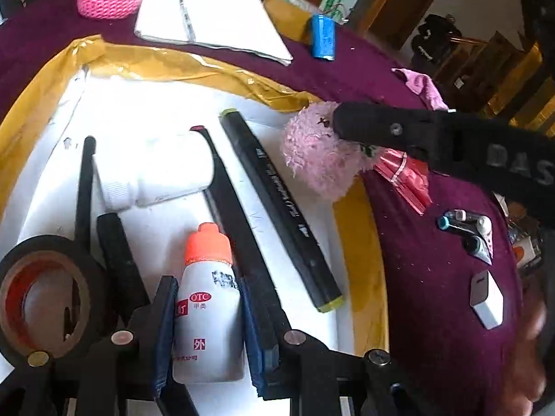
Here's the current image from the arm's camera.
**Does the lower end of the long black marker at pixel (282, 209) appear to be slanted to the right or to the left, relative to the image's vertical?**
right

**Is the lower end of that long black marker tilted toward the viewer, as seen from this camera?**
yes

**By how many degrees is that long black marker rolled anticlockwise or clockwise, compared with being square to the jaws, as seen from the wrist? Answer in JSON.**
{"direction": "anticlockwise", "degrees": 27}

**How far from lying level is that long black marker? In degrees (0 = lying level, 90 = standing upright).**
2 degrees

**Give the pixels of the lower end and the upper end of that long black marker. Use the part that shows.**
(331, 311) and (225, 110)

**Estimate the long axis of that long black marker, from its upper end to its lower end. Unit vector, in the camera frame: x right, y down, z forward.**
[0.45, 0.84, -0.29]

